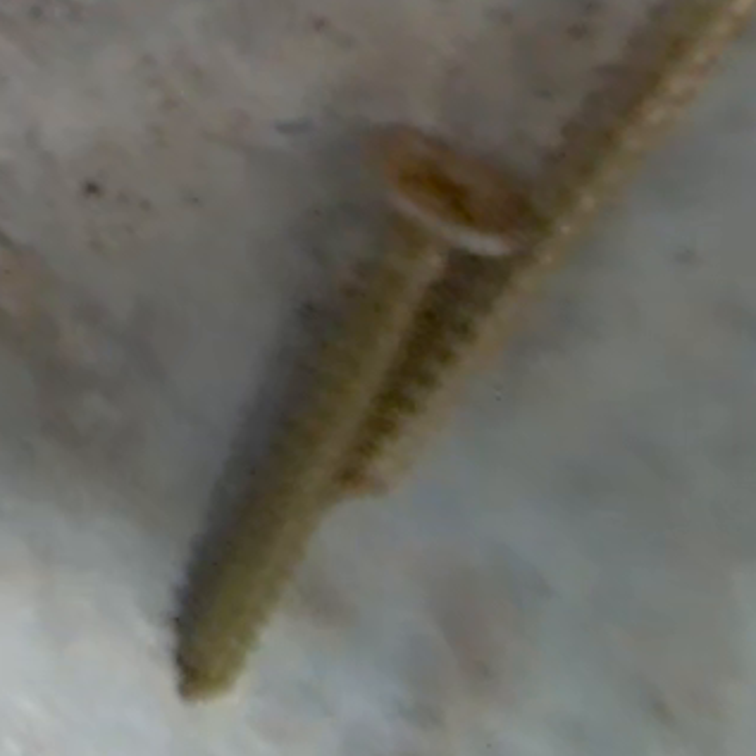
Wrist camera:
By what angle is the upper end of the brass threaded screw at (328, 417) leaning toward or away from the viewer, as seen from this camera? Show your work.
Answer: Ends: upper (470, 153); lower (180, 691)
Axis, lower to upper (right, down, forward): (0.41, -0.66, -0.63)
Result: toward the viewer by 42°
